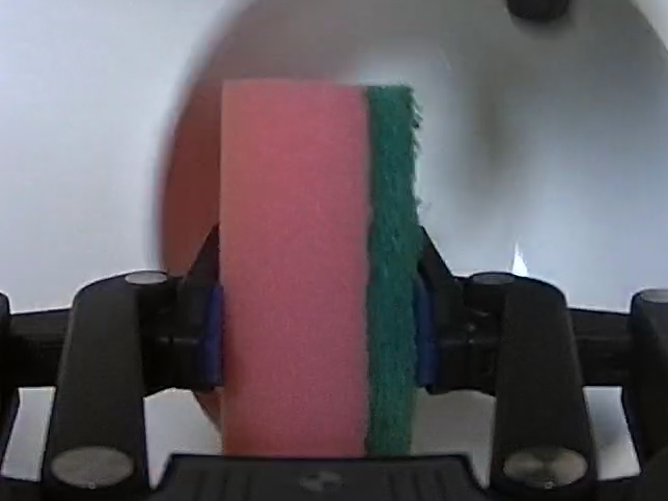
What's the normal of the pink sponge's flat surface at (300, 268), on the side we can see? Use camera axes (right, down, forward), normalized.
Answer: [0.04, -0.02, -1.00]
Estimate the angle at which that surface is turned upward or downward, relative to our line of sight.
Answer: 0 deg
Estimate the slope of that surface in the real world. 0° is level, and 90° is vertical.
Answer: 13 deg
